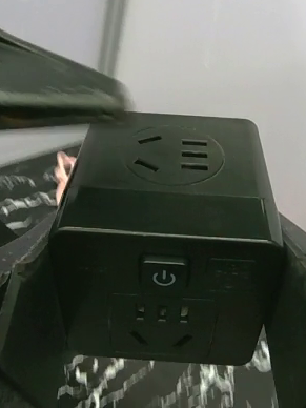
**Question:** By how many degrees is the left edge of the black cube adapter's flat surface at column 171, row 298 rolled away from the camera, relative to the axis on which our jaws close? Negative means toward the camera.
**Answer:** 2

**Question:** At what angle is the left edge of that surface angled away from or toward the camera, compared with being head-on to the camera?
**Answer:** 3 deg away

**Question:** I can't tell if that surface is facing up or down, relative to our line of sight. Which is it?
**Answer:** Down

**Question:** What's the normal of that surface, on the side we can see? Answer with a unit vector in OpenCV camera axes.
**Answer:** x=-0.07, y=0.62, z=-0.78

